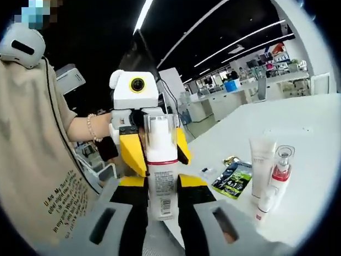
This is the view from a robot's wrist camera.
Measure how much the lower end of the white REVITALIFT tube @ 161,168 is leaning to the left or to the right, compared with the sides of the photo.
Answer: 3° right.
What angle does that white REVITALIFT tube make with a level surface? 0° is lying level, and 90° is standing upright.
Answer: 64°.
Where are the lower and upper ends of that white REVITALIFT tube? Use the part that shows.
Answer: 164,219 and 159,114
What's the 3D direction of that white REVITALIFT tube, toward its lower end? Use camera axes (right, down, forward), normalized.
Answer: [0.05, 1.00, -0.09]
